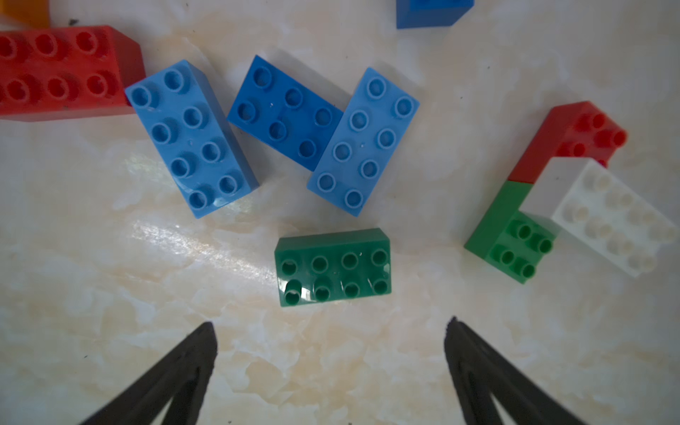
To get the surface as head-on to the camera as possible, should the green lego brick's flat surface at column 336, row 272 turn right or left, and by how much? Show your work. Normal (right, down, forward): x=0.07, y=0.13, z=-0.99
Result: turn it left by 3°
